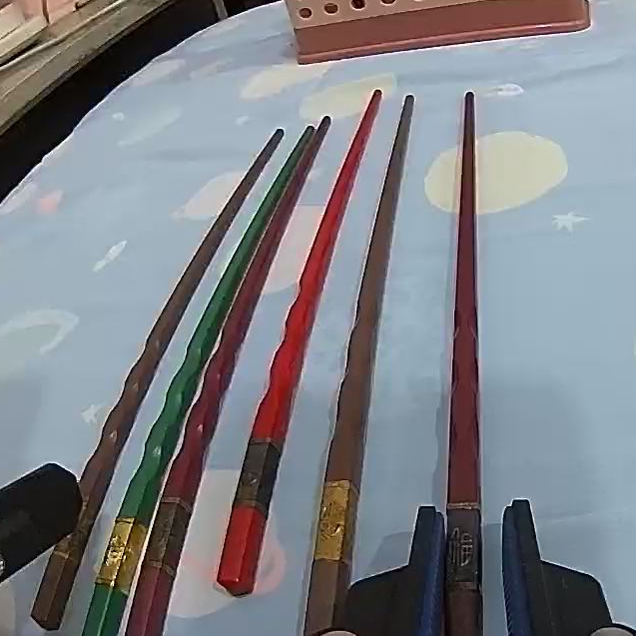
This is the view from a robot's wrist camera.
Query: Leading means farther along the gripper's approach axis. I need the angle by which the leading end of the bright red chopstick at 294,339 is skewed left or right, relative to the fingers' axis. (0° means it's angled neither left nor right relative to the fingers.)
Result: 2° right.
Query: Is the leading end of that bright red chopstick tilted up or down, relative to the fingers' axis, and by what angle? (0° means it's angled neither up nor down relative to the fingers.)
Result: 36° up.
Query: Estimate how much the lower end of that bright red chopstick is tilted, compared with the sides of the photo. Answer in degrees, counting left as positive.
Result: 16
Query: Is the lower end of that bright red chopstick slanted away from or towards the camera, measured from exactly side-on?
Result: Towards.
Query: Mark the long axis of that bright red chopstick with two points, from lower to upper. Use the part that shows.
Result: 232,594 and 379,90
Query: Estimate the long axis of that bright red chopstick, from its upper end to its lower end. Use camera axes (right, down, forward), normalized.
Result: (-0.20, 0.71, -0.68)
